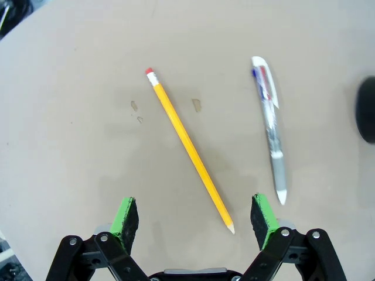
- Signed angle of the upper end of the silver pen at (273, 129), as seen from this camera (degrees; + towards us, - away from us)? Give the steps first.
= Ends: upper (257, 55); lower (282, 204)
Axis, lower to upper (right, down, forward): [-0.21, -0.97, -0.10]
Result: 8
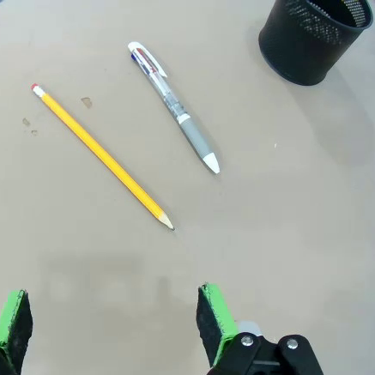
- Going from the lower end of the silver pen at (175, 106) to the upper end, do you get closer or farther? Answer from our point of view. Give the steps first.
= Ends: upper (131, 42); lower (216, 174)
Axis, lower to upper (right, down, forward): [-0.47, -0.87, 0.14]
Result: Farther.
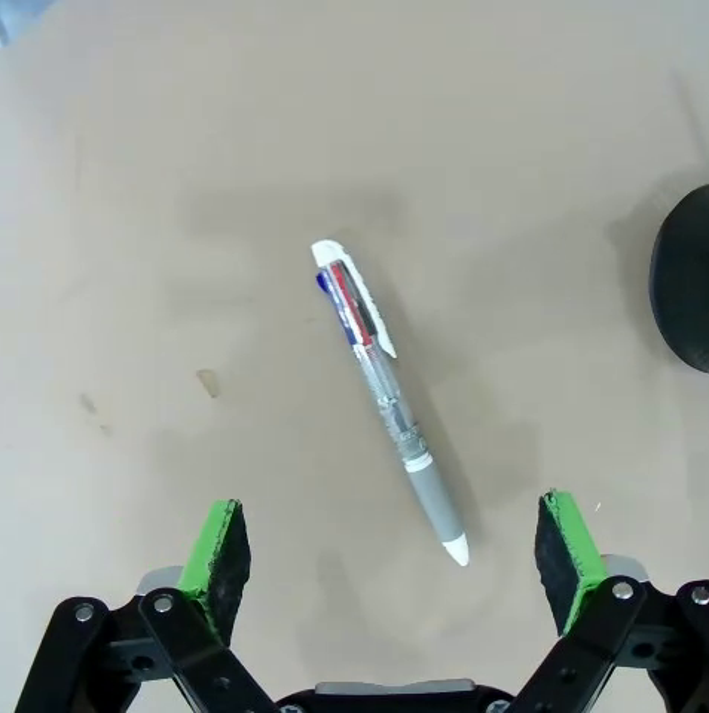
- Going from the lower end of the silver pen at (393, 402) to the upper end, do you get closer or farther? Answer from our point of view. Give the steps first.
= Ends: upper (325, 238); lower (461, 566)
Axis, lower to upper (right, down, forward): [-0.39, -0.91, -0.14]
Result: Closer.
